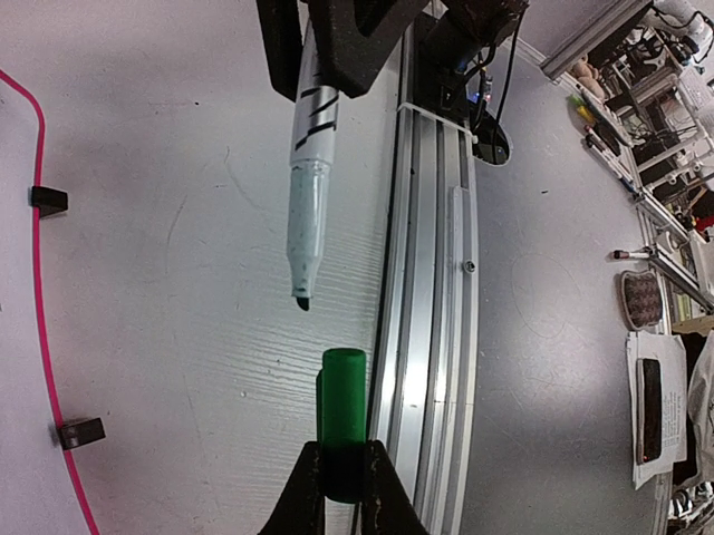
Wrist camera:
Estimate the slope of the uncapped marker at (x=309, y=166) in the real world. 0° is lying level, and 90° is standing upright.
18°
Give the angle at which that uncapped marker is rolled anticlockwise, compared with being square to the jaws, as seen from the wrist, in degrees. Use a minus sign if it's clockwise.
-2
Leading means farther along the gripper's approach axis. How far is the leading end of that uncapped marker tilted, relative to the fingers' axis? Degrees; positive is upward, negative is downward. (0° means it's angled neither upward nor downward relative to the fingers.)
63
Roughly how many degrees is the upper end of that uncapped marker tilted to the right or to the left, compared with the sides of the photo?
to the right by 3°
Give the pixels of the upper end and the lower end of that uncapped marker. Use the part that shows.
(x=318, y=23) and (x=304, y=310)
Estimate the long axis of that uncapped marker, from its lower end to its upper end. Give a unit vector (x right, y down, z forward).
[0.03, -1.00, 0.00]
